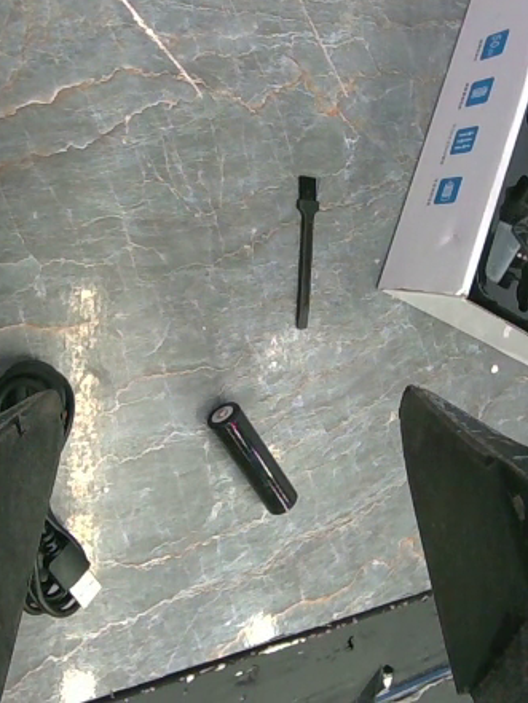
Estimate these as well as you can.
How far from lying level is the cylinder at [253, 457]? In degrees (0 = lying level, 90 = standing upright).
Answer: 1°
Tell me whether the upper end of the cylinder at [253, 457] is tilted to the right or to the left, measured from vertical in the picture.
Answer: left
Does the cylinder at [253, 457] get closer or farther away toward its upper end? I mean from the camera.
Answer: closer
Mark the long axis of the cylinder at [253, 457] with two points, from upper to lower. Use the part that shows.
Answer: [219, 405] and [288, 509]
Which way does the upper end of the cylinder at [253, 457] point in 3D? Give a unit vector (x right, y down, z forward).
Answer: (-0.46, -0.77, -0.43)
